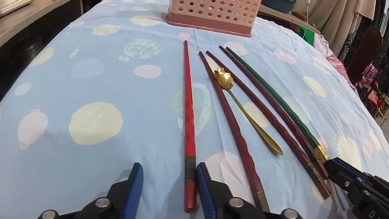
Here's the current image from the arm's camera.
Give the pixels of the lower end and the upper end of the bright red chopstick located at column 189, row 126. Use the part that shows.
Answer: column 190, row 212 and column 185, row 40
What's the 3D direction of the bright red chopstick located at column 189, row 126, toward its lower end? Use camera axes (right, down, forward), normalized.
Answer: [0.05, 0.70, -0.71]
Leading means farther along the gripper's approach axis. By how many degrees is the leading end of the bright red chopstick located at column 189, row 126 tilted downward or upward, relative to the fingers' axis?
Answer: Up by 32 degrees.
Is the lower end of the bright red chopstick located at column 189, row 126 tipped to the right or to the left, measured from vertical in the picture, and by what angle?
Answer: Right by 2 degrees.
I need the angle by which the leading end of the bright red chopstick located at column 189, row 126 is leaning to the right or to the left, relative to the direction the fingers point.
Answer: Right by 4 degrees.
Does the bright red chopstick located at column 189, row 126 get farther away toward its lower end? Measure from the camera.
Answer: No.
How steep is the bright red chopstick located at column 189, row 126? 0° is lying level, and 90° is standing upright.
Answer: 1 degree.
